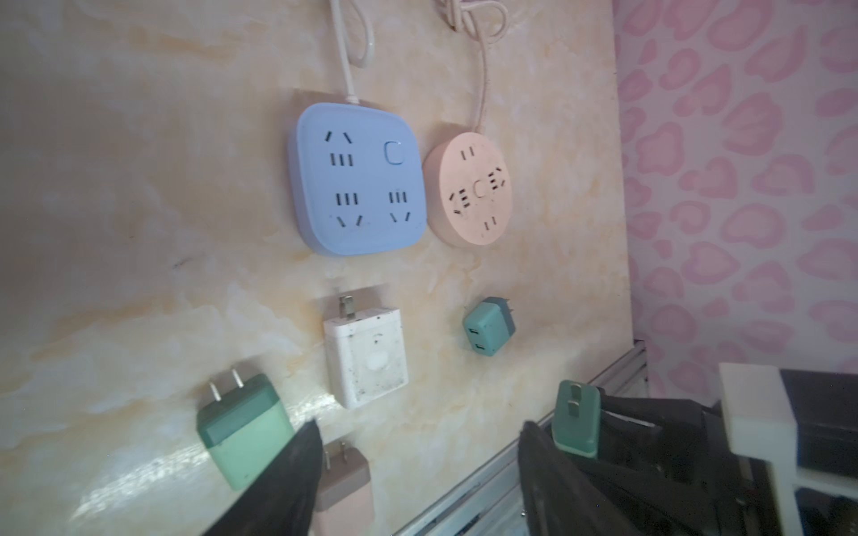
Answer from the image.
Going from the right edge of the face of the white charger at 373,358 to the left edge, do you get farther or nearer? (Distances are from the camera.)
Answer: nearer
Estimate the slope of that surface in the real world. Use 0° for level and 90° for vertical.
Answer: 1°
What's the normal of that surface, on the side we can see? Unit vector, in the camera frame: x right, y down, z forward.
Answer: (0.61, -0.02, -0.79)
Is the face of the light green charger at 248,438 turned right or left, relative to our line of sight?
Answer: right
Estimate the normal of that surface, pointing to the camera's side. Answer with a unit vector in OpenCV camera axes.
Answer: (0.63, 0.01, -0.77)
